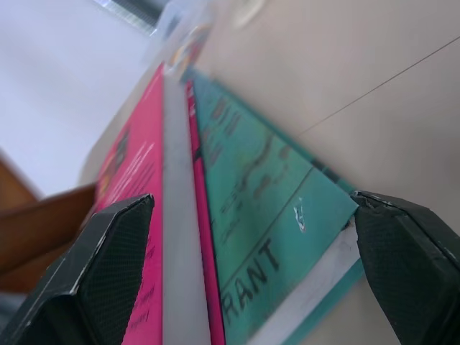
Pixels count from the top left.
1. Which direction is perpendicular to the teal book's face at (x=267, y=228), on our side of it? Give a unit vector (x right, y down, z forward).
[-0.78, -0.38, -0.49]
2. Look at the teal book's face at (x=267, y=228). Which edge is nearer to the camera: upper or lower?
lower
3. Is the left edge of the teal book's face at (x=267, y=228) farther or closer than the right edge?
farther
